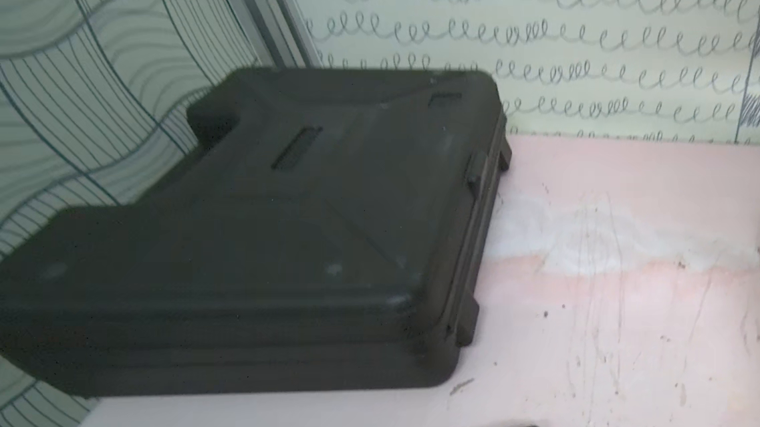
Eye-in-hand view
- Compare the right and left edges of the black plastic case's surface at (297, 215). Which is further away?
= Left
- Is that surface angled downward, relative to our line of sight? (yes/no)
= No
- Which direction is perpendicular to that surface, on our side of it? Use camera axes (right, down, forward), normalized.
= (-0.30, -0.80, -0.52)
